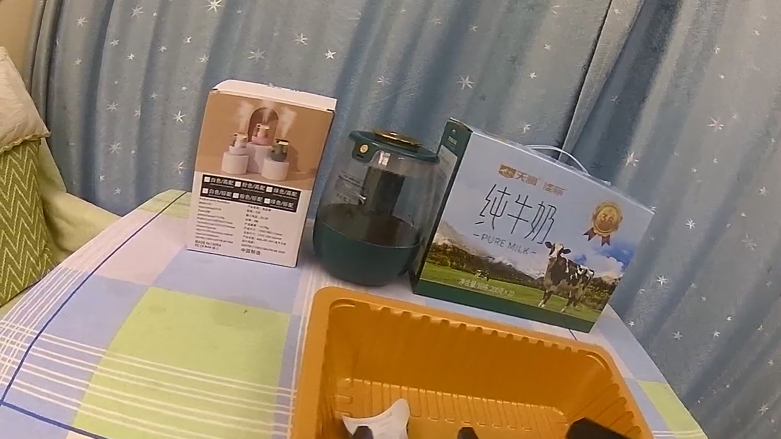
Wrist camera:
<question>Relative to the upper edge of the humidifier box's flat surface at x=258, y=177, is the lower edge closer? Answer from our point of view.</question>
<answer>No.</answer>
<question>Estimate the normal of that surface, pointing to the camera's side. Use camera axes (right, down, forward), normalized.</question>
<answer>[0.12, 0.33, -0.93]</answer>
